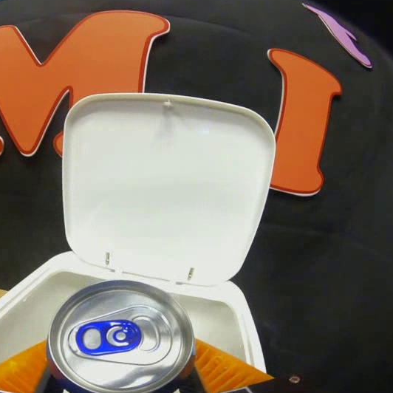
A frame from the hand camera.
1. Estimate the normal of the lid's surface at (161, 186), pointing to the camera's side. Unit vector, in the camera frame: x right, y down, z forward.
x=0.00, y=0.19, z=-0.98
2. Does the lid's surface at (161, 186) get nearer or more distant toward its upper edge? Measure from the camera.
Nearer.
